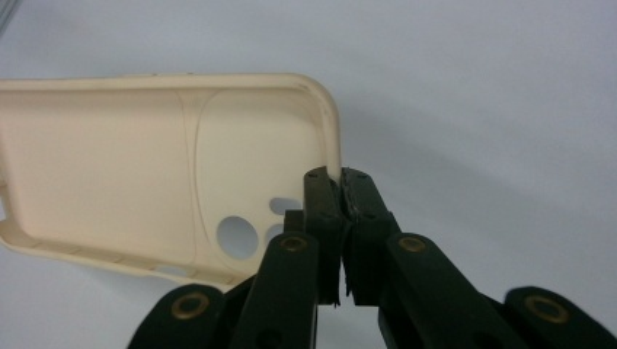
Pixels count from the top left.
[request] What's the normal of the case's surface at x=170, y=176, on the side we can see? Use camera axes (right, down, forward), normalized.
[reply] [-0.24, 0.27, -0.93]
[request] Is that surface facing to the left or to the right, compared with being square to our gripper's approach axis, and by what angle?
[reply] 14 degrees left
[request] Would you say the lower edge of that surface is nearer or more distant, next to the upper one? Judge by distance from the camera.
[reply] More distant
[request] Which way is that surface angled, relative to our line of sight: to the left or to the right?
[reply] Left
